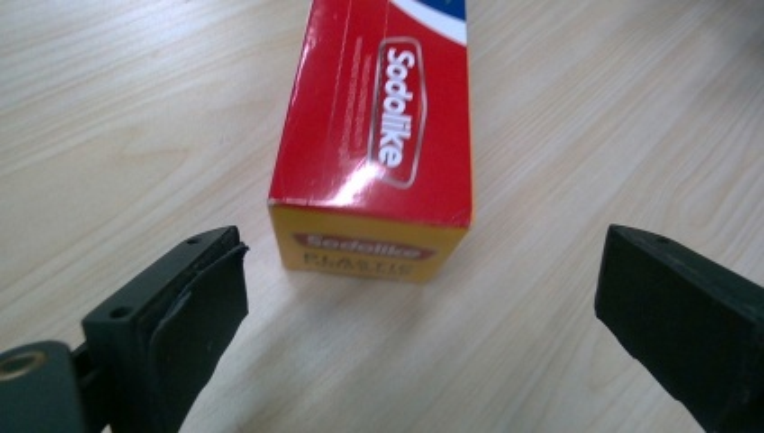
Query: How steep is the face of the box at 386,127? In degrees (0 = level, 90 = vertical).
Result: 1 degree
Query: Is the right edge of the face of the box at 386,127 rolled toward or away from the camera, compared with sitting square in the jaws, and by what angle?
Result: away by 8 degrees
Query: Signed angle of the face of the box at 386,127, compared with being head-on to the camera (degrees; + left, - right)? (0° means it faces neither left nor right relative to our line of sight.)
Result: -11
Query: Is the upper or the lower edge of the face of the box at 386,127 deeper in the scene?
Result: upper
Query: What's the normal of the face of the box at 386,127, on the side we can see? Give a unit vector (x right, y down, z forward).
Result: x=0.15, y=-0.39, z=-0.91
